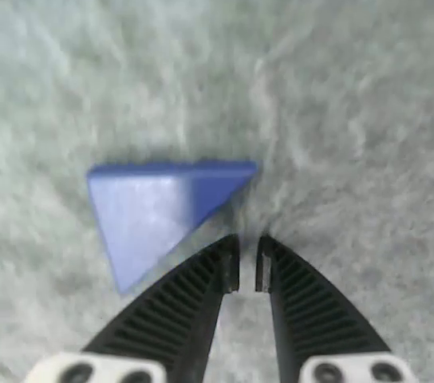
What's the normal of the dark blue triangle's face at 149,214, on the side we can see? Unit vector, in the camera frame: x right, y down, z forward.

[-0.12, 0.41, -0.90]

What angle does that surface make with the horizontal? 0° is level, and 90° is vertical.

2 degrees.

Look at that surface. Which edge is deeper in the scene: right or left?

Left.

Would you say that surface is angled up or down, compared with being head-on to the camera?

Down.

